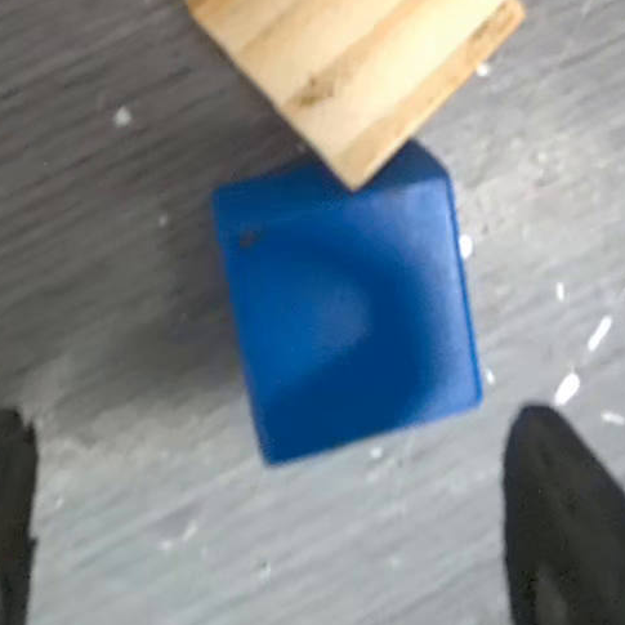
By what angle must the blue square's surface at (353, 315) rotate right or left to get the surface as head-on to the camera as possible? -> Turn it 15 degrees left.
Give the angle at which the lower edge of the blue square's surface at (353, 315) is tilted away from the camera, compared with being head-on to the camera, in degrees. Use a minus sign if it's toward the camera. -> 27
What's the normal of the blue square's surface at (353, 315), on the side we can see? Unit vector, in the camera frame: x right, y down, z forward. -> x=0.19, y=0.44, z=-0.88
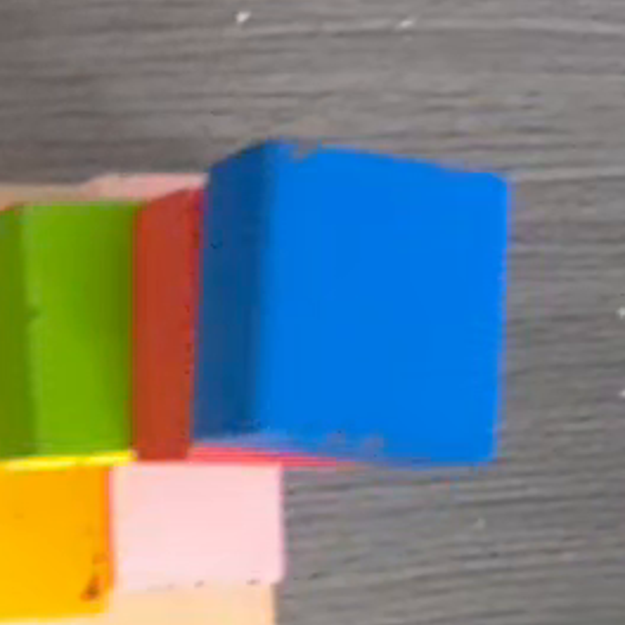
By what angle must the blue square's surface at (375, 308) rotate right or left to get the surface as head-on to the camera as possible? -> Turn it 36 degrees left.
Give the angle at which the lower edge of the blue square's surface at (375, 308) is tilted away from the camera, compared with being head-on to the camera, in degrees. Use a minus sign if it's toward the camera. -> -10
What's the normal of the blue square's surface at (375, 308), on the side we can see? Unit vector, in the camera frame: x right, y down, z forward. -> x=0.55, y=-0.14, z=-0.82
